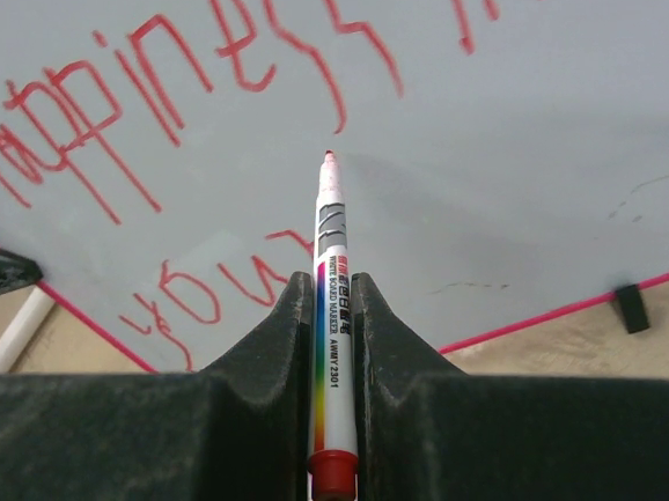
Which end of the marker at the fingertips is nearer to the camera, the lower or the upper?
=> Lower.
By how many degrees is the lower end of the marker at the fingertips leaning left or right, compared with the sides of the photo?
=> 1 deg right.
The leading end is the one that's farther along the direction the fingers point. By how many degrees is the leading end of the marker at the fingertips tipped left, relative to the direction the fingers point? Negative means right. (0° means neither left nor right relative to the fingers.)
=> 1
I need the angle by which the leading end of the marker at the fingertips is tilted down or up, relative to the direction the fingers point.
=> 15 deg down.
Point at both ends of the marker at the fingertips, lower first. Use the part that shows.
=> (333, 500) and (328, 150)
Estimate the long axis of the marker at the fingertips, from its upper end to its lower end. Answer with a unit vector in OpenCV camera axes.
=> [0.02, 0.55, -0.83]
